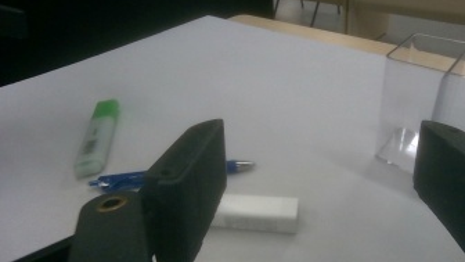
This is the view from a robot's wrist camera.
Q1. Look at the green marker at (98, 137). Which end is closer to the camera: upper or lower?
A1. The lower end

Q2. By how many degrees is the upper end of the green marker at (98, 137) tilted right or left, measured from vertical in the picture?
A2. Right by 18°

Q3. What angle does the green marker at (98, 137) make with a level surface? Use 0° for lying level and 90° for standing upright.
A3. 0°

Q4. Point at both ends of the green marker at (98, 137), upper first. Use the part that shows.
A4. (111, 99) and (85, 178)

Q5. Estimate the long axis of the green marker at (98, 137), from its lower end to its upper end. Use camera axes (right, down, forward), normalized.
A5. (-0.15, -0.58, 0.80)

